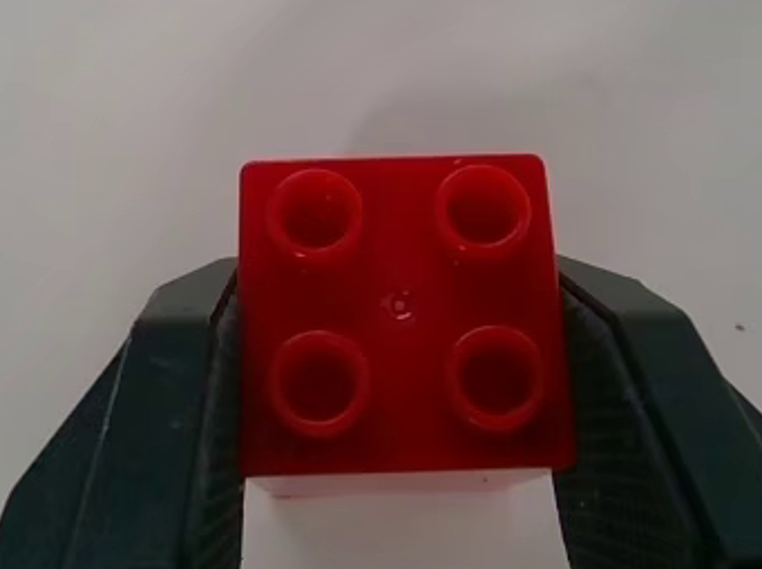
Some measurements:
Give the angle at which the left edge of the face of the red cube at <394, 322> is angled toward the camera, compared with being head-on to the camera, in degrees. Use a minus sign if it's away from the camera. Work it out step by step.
Normal (right, down, forward): [0.00, -0.19, -0.98]
Result: 1

